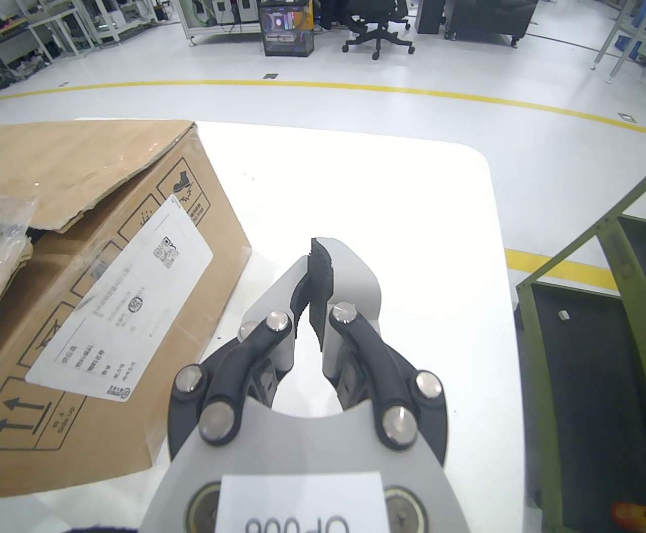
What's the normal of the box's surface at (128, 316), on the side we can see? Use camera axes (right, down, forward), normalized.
[0.97, 0.17, -0.16]
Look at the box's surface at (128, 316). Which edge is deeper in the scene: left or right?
The right edge.
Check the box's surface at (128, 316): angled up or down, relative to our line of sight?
Down.
